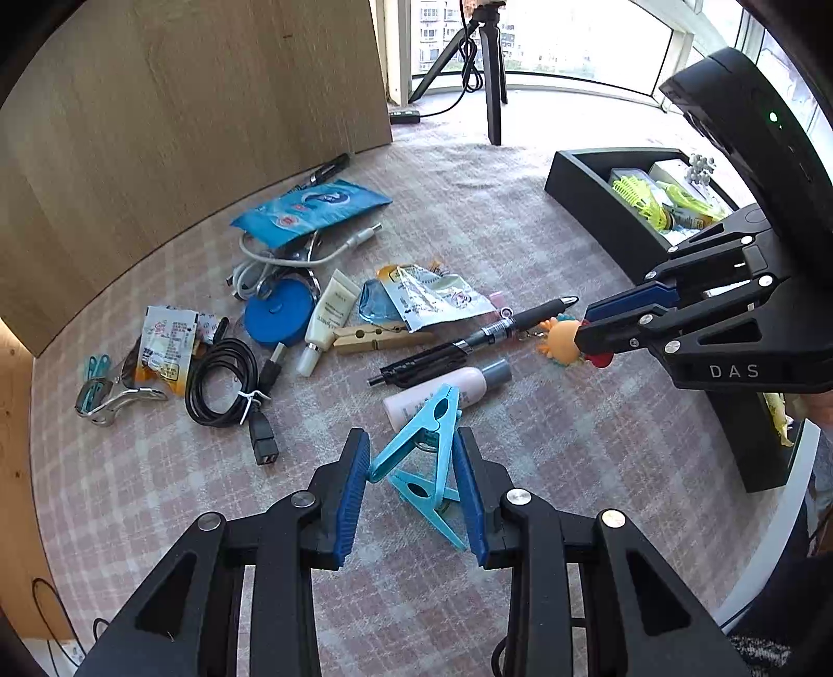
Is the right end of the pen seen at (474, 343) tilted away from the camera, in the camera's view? yes
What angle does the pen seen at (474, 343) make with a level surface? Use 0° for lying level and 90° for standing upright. 1°
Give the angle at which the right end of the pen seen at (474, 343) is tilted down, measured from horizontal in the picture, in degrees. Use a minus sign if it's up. -24
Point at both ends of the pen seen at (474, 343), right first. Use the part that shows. (577, 295) and (371, 389)
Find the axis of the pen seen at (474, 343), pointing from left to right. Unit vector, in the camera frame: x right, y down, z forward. [0.90, -0.39, 0.17]
